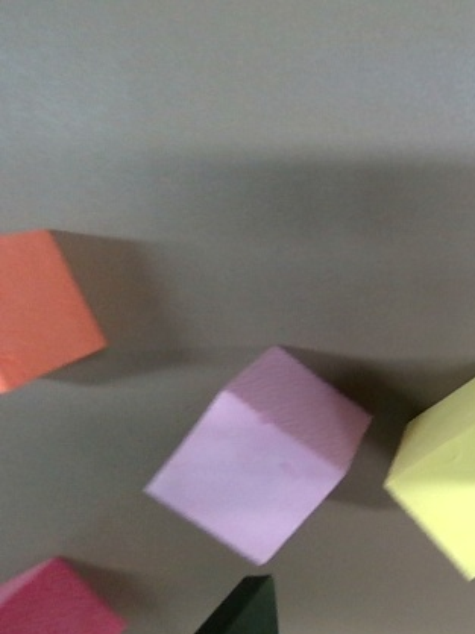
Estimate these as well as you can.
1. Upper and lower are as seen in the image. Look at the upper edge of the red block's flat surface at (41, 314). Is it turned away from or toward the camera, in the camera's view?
Away
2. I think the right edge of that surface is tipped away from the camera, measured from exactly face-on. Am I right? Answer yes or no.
Yes
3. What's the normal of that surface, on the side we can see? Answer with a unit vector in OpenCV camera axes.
[0.81, -0.25, -0.53]
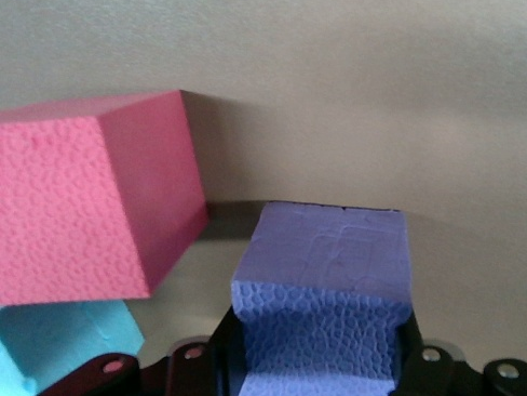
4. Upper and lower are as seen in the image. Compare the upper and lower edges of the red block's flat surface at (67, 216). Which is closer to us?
Upper
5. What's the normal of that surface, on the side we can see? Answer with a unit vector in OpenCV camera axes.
[-0.20, 0.38, -0.90]
